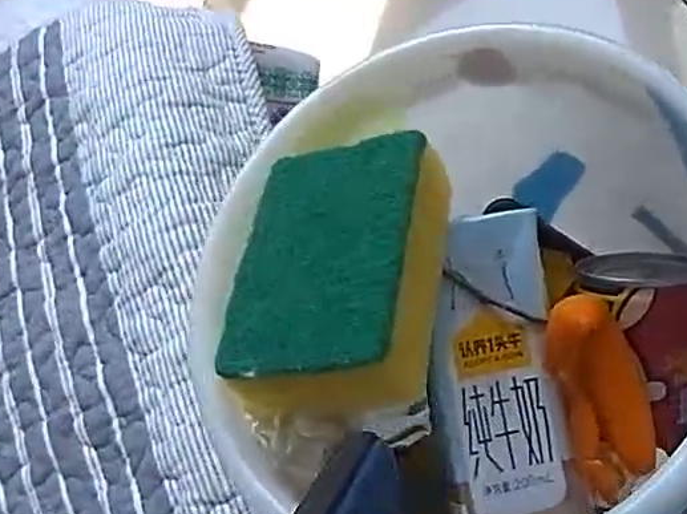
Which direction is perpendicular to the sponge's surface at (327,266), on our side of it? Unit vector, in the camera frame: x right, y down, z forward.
(-0.45, -0.57, -0.68)
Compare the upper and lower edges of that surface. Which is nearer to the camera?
the lower edge
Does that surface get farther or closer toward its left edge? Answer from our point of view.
farther
